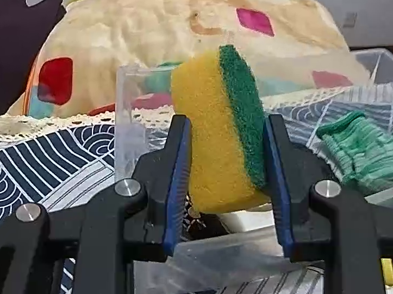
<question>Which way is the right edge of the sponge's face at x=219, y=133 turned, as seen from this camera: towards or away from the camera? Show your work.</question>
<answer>Normal (right, down, forward): (-0.46, -0.20, -0.86)
Result: towards</answer>
